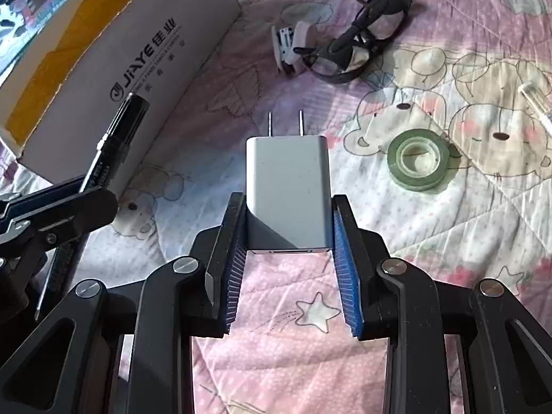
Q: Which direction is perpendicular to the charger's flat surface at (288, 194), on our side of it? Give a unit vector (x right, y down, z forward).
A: x=-0.02, y=-0.13, z=-0.99
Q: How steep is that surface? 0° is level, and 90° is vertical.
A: 22 deg
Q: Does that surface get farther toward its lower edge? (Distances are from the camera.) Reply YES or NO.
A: NO
